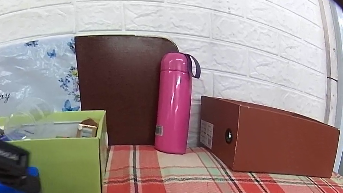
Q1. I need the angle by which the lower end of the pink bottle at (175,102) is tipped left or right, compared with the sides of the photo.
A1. left by 6°

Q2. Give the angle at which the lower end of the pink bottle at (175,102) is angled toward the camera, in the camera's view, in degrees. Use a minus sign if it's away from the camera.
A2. 7

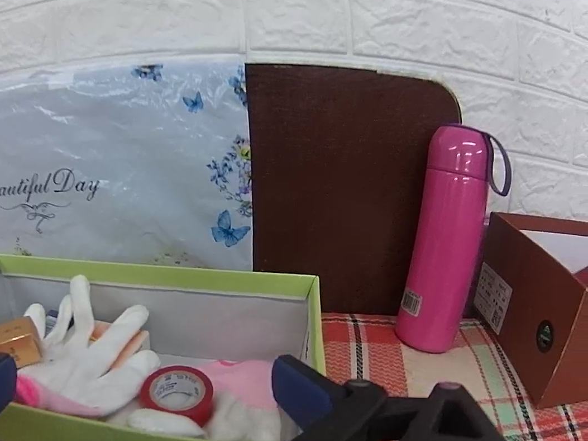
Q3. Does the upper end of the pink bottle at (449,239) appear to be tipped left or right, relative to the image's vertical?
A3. right

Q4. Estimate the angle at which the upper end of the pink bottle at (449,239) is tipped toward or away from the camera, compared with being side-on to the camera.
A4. toward by 5°

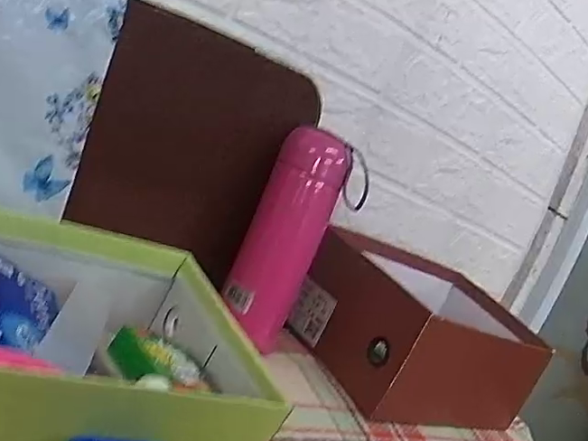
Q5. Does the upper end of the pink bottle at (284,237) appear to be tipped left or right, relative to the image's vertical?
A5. right

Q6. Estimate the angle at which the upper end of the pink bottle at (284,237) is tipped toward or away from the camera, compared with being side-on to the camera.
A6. 0°

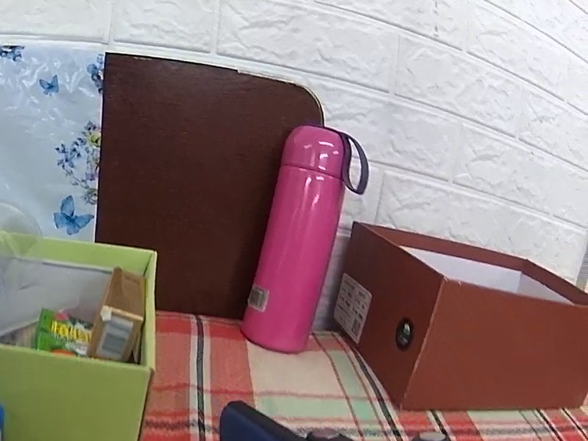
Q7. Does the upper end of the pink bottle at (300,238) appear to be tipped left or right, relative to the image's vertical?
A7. right

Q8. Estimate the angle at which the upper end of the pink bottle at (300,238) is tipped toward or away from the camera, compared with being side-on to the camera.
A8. away by 1°

